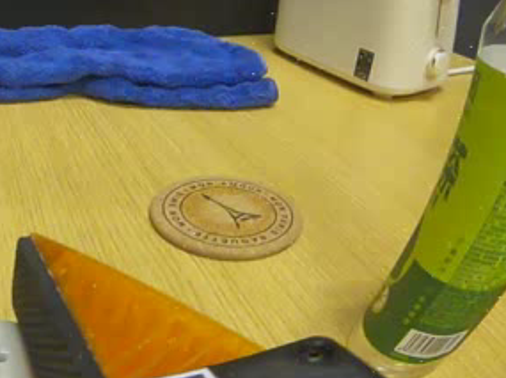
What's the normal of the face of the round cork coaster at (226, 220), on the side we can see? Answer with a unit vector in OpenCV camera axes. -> x=0.19, y=-0.85, z=-0.50
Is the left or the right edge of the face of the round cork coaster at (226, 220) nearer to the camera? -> left
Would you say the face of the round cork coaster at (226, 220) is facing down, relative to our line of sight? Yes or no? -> no
